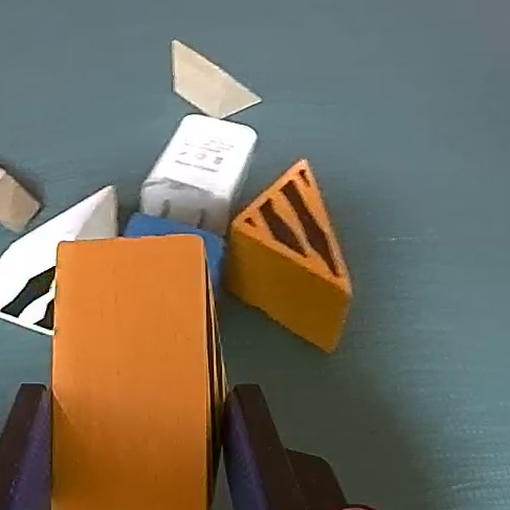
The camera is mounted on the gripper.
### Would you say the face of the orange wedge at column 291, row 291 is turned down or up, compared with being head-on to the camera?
Down

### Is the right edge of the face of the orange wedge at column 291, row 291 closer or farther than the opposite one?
Closer

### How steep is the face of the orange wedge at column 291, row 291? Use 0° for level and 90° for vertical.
88°

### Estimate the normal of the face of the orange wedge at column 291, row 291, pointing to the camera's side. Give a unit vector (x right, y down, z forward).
x=-0.56, y=0.54, z=-0.63

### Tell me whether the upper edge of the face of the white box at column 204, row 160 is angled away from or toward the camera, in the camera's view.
Away

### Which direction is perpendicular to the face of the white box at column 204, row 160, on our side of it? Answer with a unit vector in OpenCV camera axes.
x=0.16, y=-0.69, z=-0.71

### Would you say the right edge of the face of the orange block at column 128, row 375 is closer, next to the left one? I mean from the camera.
Yes

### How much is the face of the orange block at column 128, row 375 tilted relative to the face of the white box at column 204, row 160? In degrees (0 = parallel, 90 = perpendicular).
39°

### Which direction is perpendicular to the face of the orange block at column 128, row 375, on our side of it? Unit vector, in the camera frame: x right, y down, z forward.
x=-0.17, y=-0.17, z=-0.97

